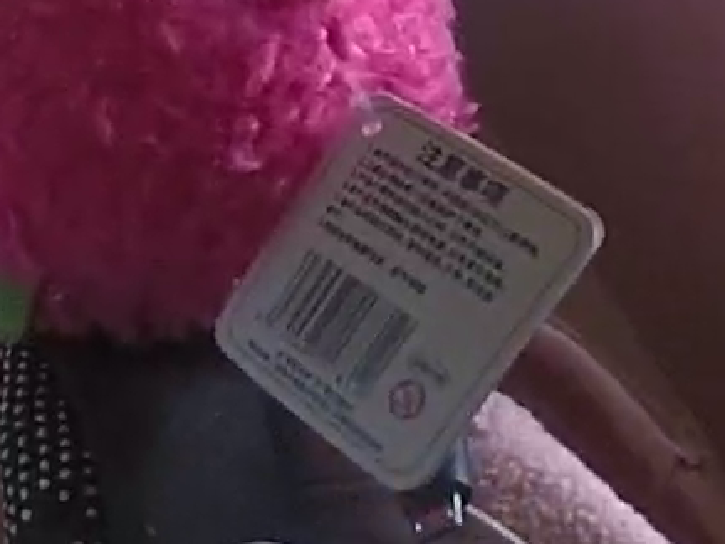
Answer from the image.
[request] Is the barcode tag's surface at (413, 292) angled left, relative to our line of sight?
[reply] yes
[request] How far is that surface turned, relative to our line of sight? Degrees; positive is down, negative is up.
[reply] -21
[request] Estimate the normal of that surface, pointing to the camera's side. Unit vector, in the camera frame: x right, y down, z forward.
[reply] x=-0.44, y=-0.33, z=-0.84
